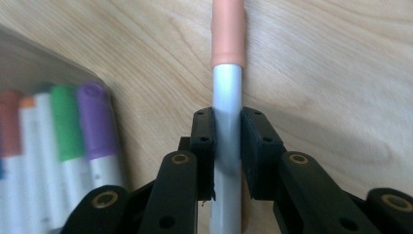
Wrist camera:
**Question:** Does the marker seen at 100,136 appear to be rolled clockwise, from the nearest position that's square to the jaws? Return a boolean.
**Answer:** false

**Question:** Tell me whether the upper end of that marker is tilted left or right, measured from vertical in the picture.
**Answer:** left

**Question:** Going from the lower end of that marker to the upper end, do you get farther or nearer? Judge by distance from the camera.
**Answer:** farther

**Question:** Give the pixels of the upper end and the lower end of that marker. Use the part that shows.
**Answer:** 89,83 and 111,189

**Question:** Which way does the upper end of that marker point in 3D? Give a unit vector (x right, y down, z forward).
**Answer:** x=-0.27, y=-0.95, z=0.14

